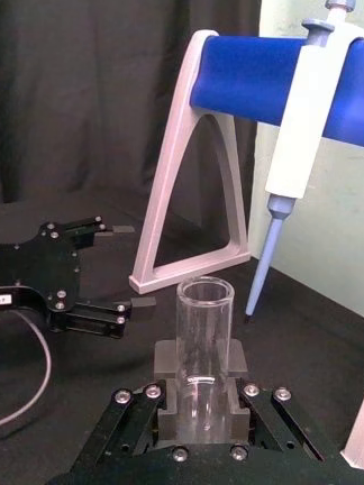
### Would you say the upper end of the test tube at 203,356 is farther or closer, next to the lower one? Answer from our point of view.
closer

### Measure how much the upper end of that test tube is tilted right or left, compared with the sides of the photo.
0 degrees

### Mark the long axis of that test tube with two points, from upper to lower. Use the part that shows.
203,276 and 202,444

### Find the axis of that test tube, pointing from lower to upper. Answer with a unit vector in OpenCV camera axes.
[0.00, -0.99, -0.17]

